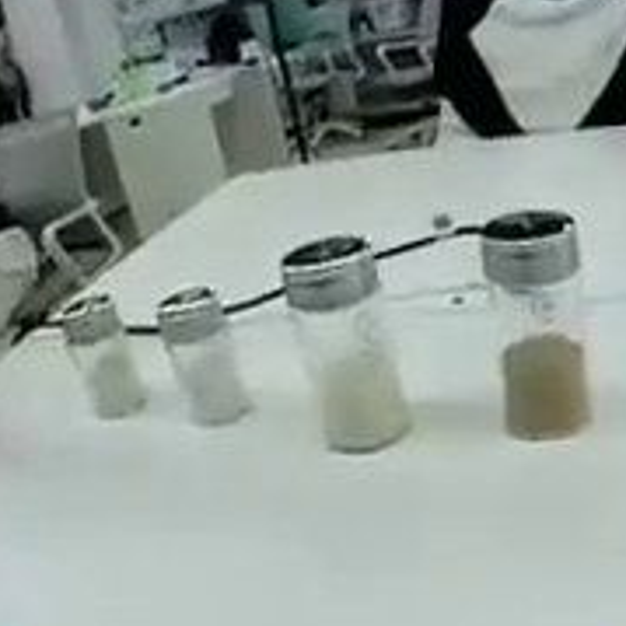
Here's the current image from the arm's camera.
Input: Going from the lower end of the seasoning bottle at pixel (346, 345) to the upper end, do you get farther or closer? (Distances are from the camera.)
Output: Closer
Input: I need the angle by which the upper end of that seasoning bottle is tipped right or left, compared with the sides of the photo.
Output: 14 degrees left
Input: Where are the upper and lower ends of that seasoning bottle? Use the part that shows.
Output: (319, 240) and (372, 451)
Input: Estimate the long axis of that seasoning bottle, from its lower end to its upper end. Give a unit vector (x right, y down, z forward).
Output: x=-0.24, y=-0.90, z=-0.36
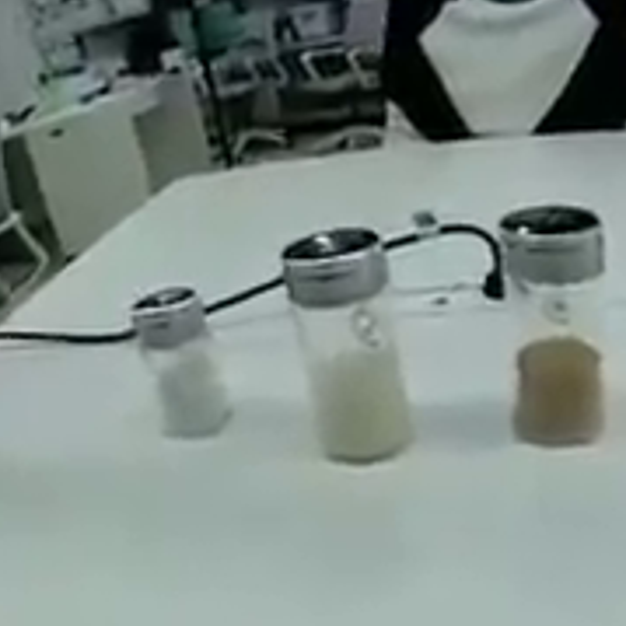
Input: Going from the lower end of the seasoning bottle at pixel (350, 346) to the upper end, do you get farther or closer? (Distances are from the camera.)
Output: Closer
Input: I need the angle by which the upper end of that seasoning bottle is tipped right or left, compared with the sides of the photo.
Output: 11 degrees left
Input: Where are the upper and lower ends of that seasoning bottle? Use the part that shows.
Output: (327, 230) and (371, 461)
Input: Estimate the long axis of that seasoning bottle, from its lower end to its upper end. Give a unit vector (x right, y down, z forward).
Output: x=-0.19, y=-0.91, z=-0.37
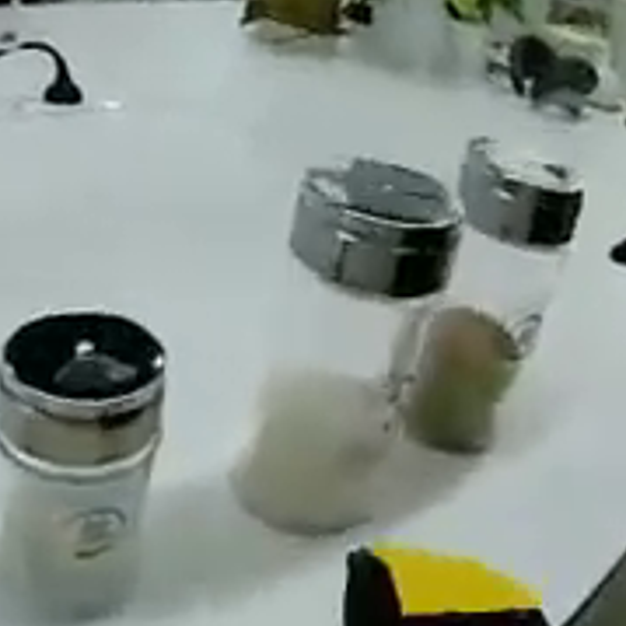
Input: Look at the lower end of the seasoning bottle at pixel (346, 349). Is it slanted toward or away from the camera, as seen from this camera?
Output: Away from the camera
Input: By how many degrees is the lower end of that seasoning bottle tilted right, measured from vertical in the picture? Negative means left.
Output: -12
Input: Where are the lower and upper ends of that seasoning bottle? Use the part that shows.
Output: (297, 533) and (378, 161)
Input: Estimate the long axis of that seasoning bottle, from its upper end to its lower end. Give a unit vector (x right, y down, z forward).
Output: x=-0.15, y=0.86, z=0.48
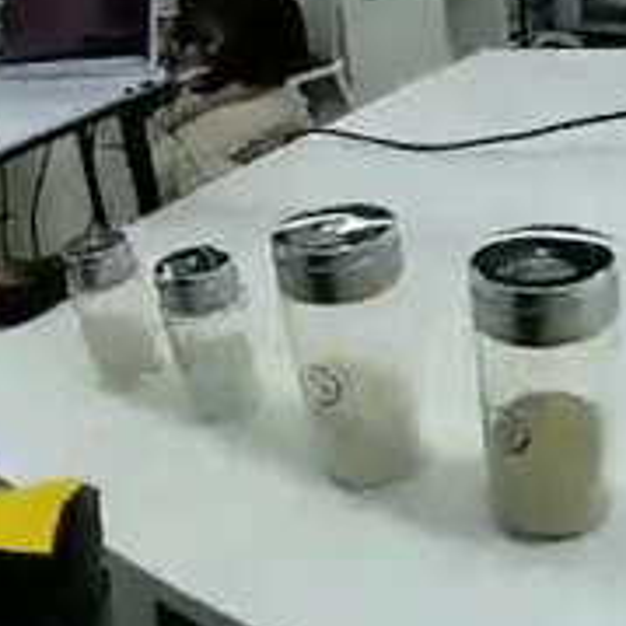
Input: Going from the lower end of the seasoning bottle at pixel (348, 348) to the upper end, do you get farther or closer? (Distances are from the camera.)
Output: Closer
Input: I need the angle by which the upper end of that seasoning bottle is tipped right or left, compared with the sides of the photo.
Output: 10 degrees left
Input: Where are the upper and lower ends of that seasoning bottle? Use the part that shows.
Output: (324, 208) and (375, 487)
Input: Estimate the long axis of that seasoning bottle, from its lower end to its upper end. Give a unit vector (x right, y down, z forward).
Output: x=-0.17, y=-0.88, z=-0.44
